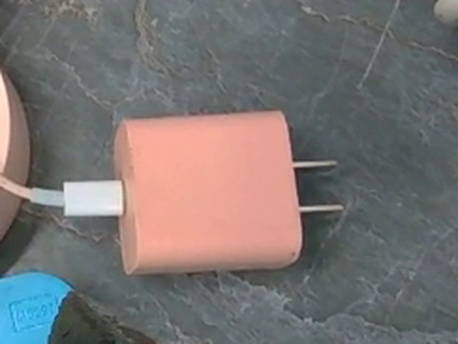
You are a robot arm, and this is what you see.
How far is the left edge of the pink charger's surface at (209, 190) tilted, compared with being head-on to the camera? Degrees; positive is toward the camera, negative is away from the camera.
13
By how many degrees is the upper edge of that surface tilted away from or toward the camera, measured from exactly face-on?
Away by 14 degrees
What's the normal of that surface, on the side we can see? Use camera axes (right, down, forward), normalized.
x=0.24, y=-0.26, z=-0.93
